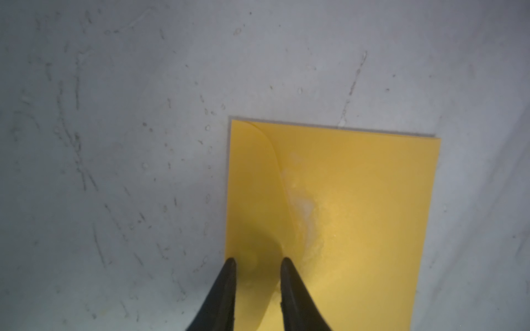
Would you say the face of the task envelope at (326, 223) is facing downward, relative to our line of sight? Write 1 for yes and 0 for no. 1
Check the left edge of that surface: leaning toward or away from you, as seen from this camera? toward
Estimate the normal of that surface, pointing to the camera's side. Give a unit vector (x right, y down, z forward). (0.10, 0.12, -0.99)
